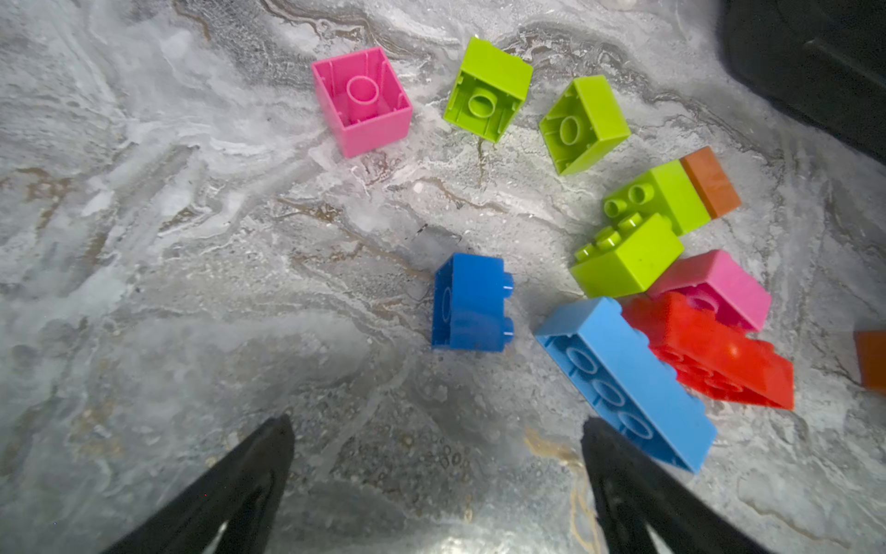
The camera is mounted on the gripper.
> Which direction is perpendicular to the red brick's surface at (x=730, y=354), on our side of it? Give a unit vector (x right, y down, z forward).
(0.22, -0.18, -0.96)
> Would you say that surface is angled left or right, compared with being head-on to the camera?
Right.
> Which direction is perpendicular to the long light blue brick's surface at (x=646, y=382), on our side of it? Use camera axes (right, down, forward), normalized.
(0.23, -0.19, -0.95)
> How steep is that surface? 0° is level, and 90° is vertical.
1 degree.
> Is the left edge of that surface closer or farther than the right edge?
Closer.
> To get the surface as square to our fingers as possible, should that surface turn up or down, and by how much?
Turn it down by 41 degrees.
